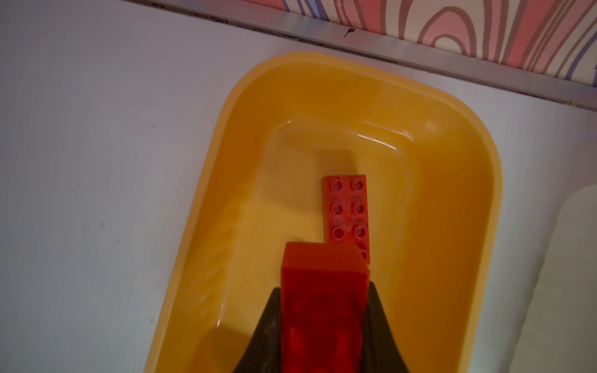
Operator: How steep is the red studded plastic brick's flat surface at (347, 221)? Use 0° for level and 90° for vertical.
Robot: 3 deg
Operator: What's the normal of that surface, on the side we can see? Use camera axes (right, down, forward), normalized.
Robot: (-0.01, -0.10, -0.99)
